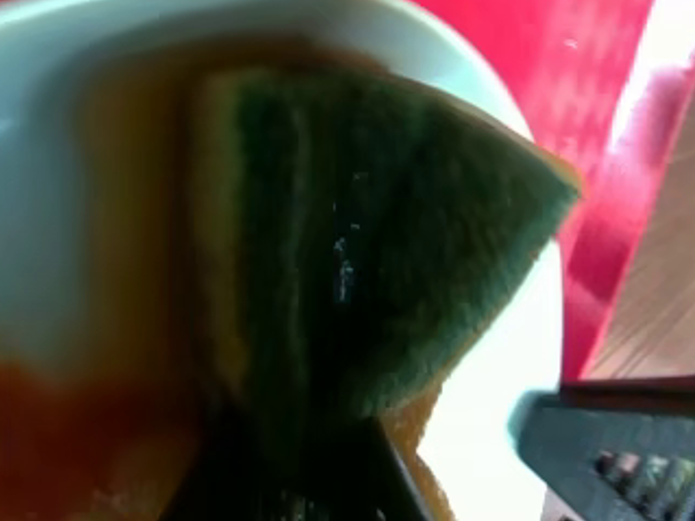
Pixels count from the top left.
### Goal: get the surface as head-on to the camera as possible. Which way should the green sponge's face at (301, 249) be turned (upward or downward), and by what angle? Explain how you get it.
Normal (right, down, forward): x=0.34, y=0.07, z=-0.94
Result: turn it 3 degrees upward

